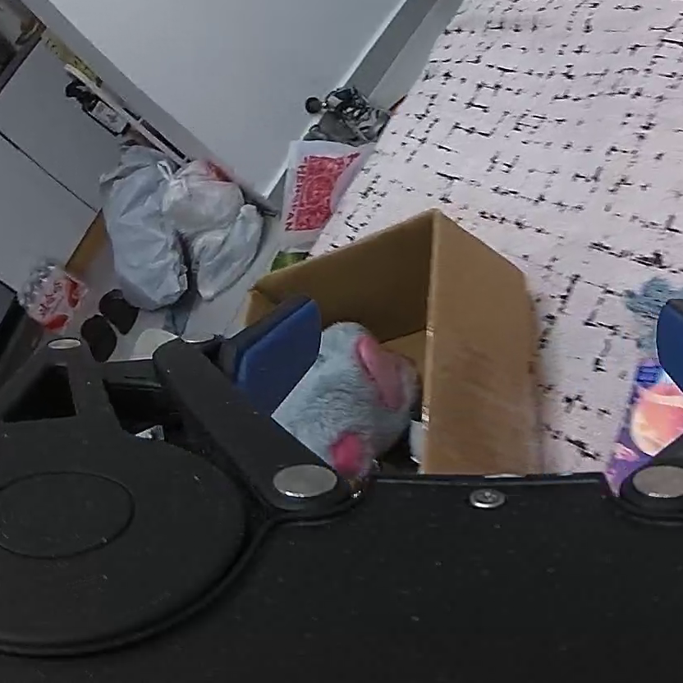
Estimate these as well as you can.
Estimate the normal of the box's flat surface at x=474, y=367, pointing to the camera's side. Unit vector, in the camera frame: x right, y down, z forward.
[0.66, -0.25, -0.71]

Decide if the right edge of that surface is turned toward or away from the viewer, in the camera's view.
away

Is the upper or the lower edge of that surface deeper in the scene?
upper

